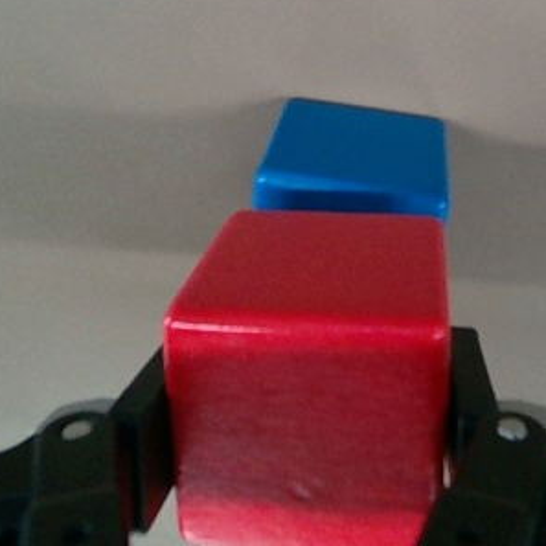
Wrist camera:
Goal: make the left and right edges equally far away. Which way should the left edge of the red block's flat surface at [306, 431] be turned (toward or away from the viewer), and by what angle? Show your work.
Normal (right, down, forward): (-0.18, 0.41, -0.89)
Result: turn it toward the viewer by 10°
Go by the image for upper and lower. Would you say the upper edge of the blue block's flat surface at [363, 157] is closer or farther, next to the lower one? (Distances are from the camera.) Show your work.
Normal (right, down, forward): (0.04, -0.76, -0.65)
Result: farther
